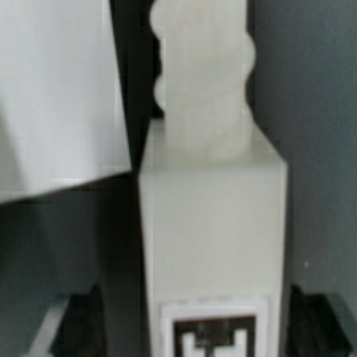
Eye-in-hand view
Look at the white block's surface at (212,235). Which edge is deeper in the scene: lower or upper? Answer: lower
